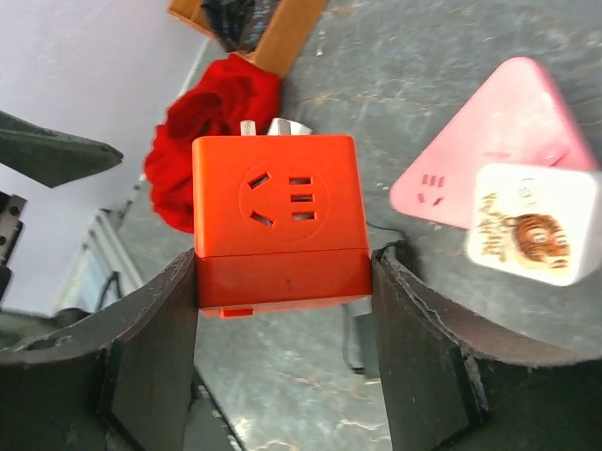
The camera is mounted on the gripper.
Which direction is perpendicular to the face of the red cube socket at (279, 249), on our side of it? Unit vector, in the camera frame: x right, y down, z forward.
[0.17, -0.24, -0.96]
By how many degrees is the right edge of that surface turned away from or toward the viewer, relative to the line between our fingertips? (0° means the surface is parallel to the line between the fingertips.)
9 deg away
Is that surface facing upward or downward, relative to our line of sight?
up
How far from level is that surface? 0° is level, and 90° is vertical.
50 deg
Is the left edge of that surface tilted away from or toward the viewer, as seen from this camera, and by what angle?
7 deg toward
